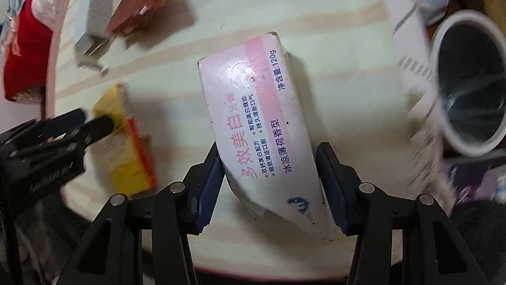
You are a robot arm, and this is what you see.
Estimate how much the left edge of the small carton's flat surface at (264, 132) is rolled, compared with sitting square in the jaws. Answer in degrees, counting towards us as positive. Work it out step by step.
Normal (right, down, forward): (-0.25, 0.19, -0.95)
Line between the fingertips: (1.00, 0.01, -0.08)
Result: -10

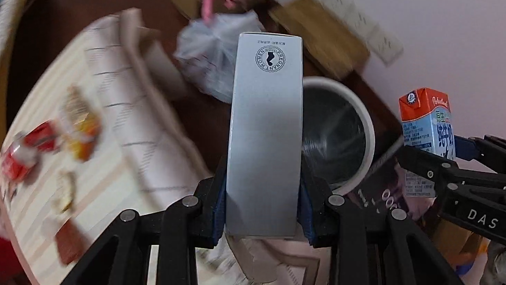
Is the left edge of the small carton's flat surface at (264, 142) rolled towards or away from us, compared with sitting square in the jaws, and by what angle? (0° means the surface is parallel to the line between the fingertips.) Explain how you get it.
Normal (right, down, forward): (-0.06, -0.02, -1.00)
Line between the fingertips: (1.00, 0.01, -0.03)
Result: Away from us by 2°

